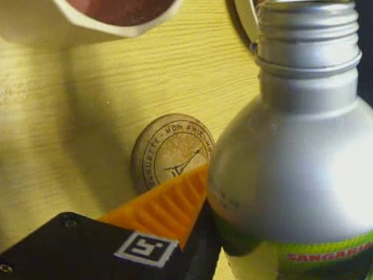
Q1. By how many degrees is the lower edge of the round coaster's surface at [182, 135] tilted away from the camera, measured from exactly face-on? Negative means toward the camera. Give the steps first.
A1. Normal (right, down, forward): (0.65, 0.01, -0.76)
Result: 0

